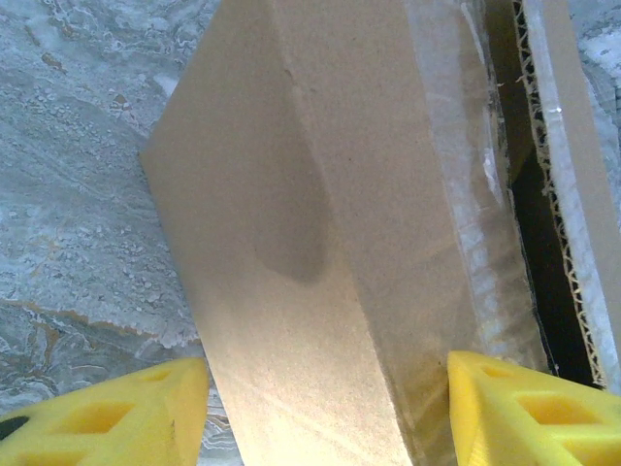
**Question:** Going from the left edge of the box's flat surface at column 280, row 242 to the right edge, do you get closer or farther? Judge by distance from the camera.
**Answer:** Closer.

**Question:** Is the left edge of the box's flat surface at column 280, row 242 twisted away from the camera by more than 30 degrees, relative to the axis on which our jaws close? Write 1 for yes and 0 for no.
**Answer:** 1

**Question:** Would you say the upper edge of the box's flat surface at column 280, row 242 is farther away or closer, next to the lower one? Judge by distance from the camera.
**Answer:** Closer.

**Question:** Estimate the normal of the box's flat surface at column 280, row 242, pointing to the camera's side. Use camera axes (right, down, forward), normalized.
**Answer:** x=-0.81, y=0.28, z=-0.52

